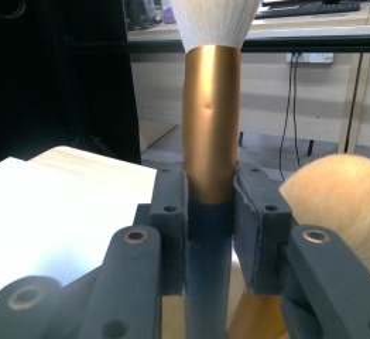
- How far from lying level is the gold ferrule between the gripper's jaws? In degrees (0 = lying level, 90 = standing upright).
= 64°.
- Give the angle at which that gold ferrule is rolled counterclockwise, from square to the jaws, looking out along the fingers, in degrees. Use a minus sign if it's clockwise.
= -2
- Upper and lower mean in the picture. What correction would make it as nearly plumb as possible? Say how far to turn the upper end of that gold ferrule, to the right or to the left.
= Turn it to the left by 8°.
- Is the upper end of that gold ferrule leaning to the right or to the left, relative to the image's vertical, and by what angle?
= To the right by 3°.
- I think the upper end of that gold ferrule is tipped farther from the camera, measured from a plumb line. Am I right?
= Yep.
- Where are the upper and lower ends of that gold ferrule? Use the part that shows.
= (214, 45) and (206, 202)
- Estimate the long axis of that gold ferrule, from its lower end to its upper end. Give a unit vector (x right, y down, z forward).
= (0.04, -0.99, -0.13)
